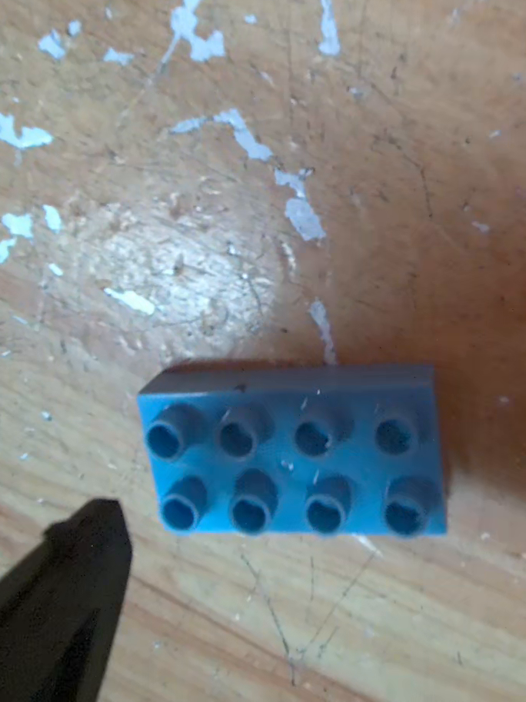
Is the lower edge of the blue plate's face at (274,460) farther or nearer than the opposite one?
farther
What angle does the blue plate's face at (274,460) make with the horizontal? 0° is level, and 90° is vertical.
1°
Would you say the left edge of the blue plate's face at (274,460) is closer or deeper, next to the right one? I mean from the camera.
deeper
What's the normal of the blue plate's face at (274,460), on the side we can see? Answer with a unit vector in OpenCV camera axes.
(-0.35, 0.39, -0.85)
